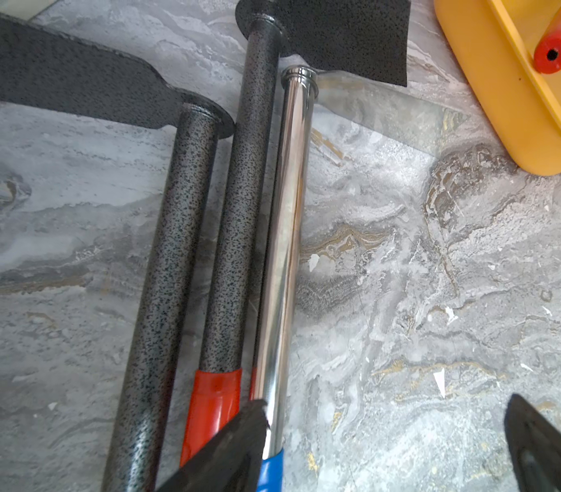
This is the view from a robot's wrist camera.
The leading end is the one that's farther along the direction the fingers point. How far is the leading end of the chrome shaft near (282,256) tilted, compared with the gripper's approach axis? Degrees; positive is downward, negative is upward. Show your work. Ends: upper (301,65); lower (261,459)
Axis, lower to upper (right, down, forward): (0.10, -0.97, 0.21)
Fingers: (0.32, -0.44, 0.84)
Result: -50
